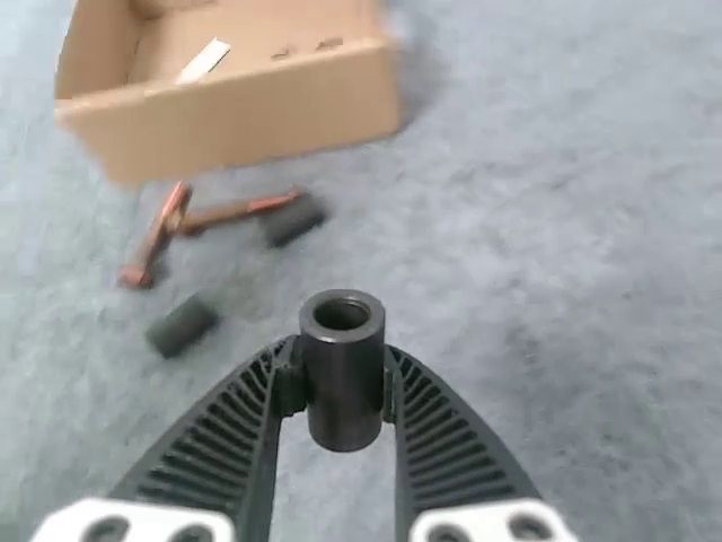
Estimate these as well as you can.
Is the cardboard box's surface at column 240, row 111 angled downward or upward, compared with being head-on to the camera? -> Downward.
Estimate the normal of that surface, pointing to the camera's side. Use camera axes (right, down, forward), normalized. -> (0.13, 0.87, -0.48)
